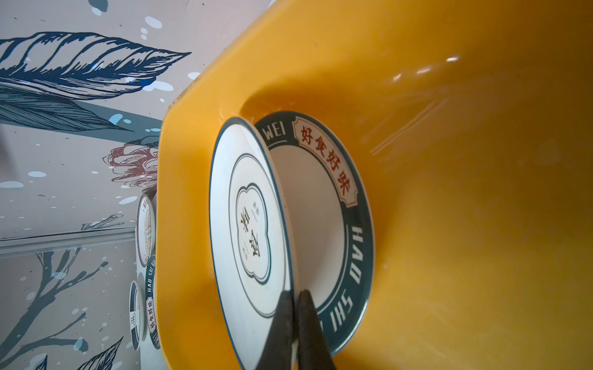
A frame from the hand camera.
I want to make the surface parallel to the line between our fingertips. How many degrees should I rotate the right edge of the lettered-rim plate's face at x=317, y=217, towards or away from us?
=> Turn it 37° away from us
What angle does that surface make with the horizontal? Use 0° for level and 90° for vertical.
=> 9°
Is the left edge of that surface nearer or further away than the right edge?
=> Further away
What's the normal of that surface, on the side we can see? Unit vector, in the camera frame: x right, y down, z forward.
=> x=-0.59, y=-0.05, z=-0.81
